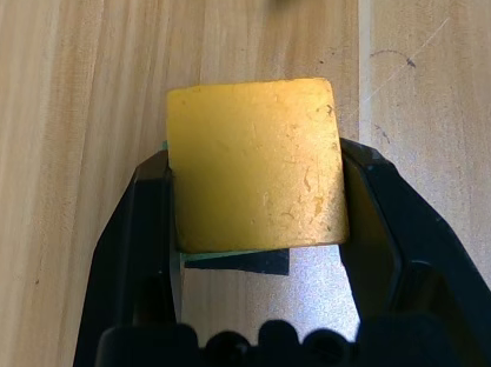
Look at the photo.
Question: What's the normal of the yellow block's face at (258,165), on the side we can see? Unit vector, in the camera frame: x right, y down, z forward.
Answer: [0.01, -0.13, -0.99]

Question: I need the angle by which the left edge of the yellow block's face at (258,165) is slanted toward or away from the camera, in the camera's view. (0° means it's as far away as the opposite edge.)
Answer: 2 degrees toward.

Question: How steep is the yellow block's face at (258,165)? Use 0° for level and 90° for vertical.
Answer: 1 degree.

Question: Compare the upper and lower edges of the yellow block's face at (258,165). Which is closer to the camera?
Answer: Lower.

